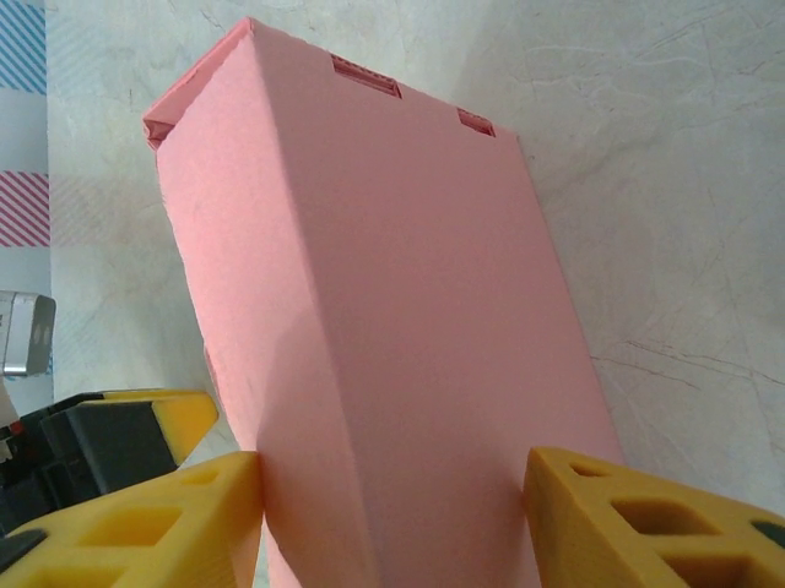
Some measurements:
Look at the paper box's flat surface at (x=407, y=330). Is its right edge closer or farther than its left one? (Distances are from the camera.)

Farther

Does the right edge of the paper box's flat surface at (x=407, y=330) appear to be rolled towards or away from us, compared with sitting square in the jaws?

Away

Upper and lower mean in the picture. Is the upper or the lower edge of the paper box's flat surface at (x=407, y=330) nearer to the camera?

Lower

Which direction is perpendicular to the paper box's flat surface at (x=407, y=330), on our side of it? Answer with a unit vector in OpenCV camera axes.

x=0.70, y=-0.28, z=-0.66

